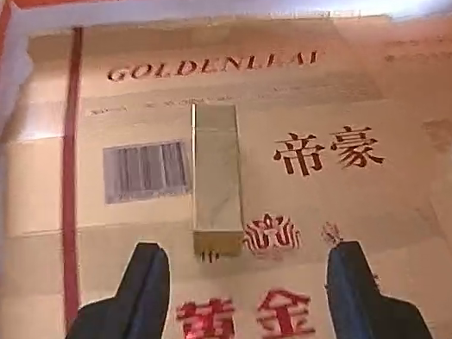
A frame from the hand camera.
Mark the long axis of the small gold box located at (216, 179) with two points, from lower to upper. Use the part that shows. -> (219, 256) and (214, 102)
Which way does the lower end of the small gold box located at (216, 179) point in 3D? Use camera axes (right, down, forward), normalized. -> [0.03, 0.82, -0.57]
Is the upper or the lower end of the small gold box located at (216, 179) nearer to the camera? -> The lower end.
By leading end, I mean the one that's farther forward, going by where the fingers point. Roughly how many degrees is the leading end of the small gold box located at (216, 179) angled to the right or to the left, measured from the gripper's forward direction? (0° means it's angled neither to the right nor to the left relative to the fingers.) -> 4° to the left.
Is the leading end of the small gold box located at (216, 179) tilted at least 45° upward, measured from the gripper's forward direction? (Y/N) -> N
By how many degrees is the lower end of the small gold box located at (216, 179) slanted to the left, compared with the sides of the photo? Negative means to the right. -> -2
